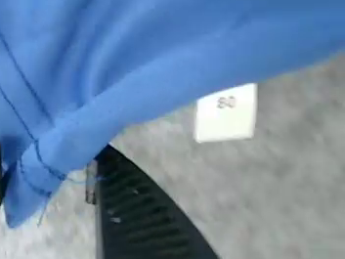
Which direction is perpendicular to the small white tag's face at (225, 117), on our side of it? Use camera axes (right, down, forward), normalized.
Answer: x=0.27, y=0.48, z=-0.84
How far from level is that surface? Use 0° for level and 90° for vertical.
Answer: 3 deg
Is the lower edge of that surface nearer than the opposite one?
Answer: no
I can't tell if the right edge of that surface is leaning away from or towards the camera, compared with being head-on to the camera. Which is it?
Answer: away
